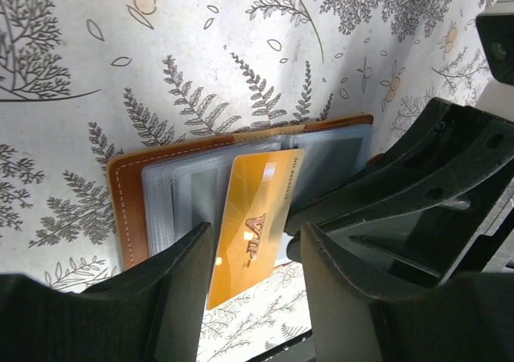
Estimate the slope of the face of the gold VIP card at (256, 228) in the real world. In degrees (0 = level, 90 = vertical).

3 degrees

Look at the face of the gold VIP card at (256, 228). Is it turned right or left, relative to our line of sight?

right

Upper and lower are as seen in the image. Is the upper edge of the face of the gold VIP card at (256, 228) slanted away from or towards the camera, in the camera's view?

towards the camera

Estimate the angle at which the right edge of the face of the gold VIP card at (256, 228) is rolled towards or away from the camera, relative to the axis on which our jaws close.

38 degrees away from the camera

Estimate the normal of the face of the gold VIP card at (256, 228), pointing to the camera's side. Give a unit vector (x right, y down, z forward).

(0.60, 0.40, -0.69)

